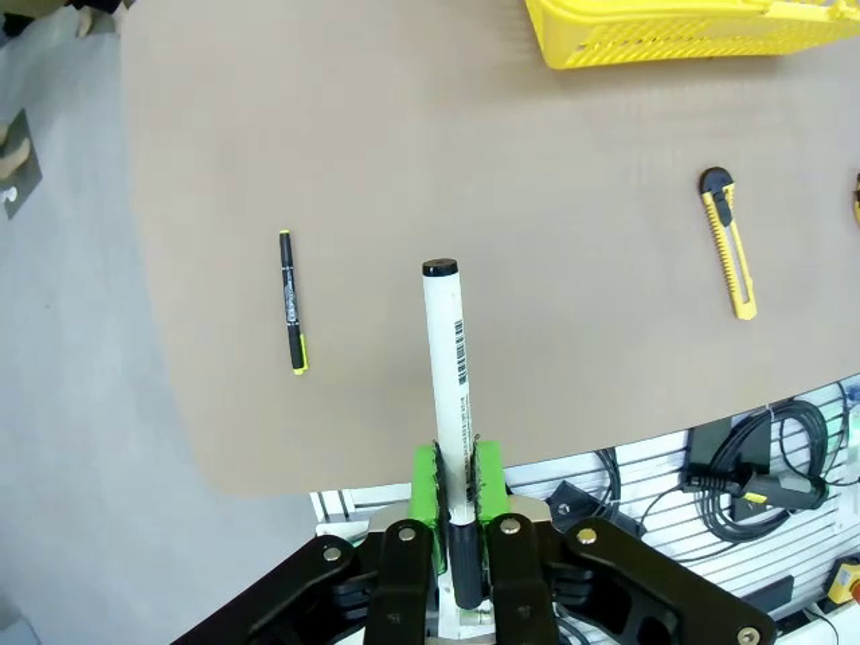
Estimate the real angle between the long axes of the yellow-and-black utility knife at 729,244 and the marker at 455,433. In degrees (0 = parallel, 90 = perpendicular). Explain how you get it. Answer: Ends: upper 707,169; lower 746,320
Axis, lower to upper (right, down, forward): [-0.37, -0.91, -0.18]
Other ends: upper 438,259; lower 470,608
Other axis, lower to upper: [-0.10, -0.96, -0.25]
Result: 16°
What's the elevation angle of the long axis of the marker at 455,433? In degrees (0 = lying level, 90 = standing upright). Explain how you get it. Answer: Ends: lower 470,608; upper 438,259
Axis, upper to lower (right, down, forward): [0.10, 0.96, 0.25]
Up: [-0.09, 0.15, -0.98]
Result: 6°
